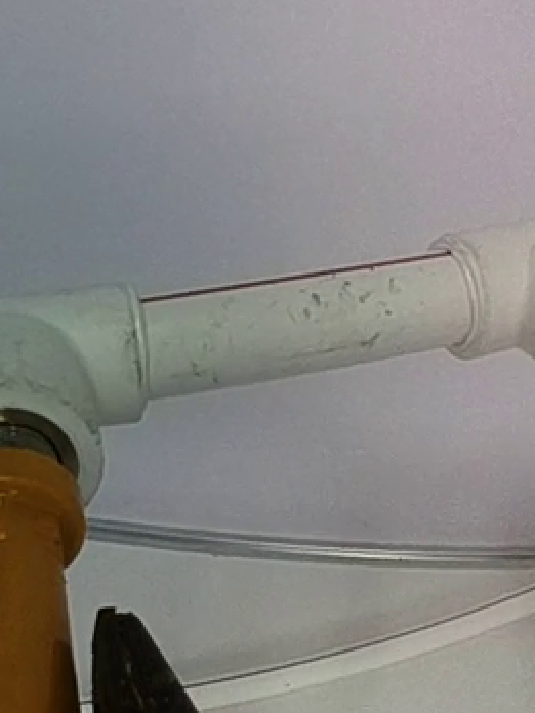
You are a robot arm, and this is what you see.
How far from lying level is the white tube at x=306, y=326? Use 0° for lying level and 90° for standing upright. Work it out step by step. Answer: Ends: right x=468, y=293; left x=144, y=356
Axis, left to right (right, down, forward): x=0.95, y=-0.18, z=0.26
Up: x=-0.01, y=-0.90, z=-0.43
Result: 2°.
